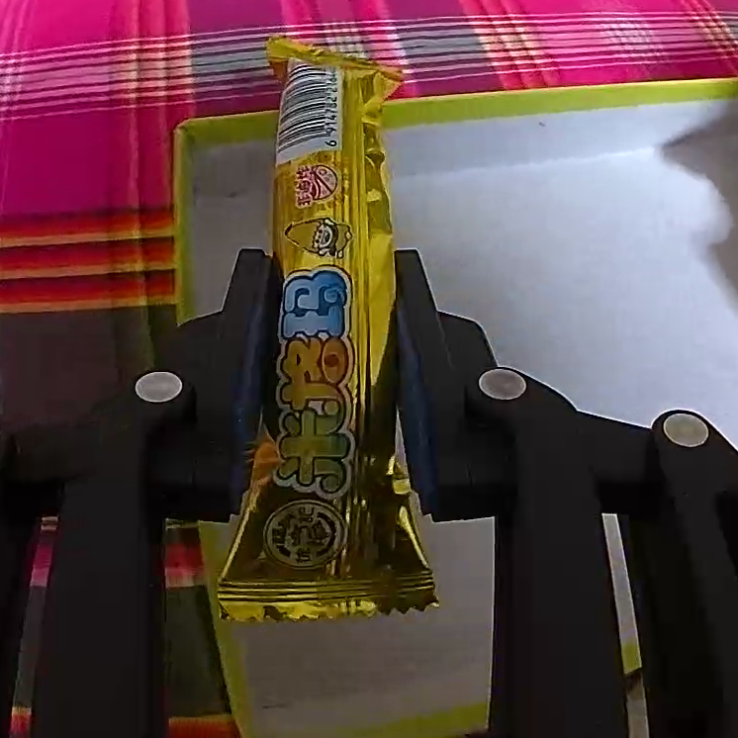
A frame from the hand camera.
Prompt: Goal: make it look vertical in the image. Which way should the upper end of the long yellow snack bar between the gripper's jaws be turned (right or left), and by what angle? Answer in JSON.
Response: {"turn": "left", "degrees": 1}

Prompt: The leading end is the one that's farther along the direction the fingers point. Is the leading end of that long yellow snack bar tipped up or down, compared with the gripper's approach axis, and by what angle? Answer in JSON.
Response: {"direction": "up", "degrees": 35}

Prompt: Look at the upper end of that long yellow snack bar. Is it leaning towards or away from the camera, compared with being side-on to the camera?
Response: Away

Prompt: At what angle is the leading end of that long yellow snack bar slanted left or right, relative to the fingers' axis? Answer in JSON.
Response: {"direction": "right", "degrees": 2}

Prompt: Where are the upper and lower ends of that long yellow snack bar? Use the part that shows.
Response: x=336, y=38 and x=324, y=624

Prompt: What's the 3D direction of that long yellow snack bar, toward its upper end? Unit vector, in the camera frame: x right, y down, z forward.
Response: (-0.01, -0.96, 0.27)

